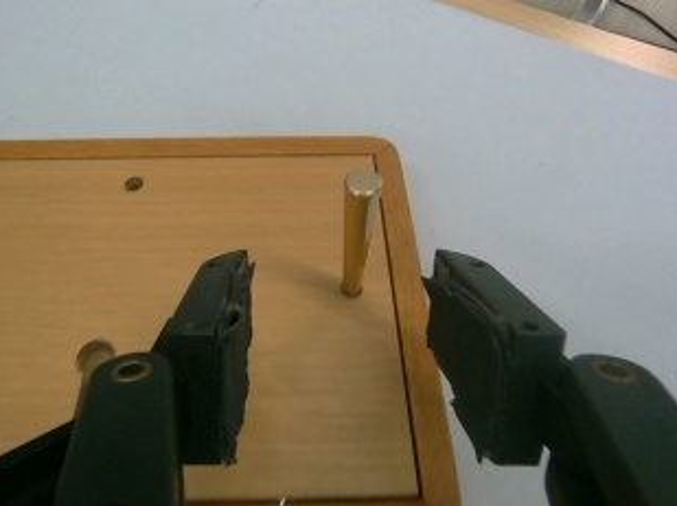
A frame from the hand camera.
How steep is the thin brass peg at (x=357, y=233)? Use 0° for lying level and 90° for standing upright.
87°.

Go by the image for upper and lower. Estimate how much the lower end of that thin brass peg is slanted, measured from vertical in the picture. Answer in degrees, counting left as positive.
7

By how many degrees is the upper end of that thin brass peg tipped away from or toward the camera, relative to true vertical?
Away from the camera by 2°.

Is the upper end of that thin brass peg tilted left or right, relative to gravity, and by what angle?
Left by 2°.

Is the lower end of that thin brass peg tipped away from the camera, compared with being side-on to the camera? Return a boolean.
True

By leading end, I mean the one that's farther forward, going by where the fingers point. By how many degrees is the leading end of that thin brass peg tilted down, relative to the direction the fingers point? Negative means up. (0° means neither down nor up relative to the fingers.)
52

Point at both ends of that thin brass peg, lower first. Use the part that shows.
(x=350, y=296) and (x=365, y=169)

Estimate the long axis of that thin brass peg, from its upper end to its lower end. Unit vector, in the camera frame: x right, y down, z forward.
(-0.04, 0.58, 0.81)

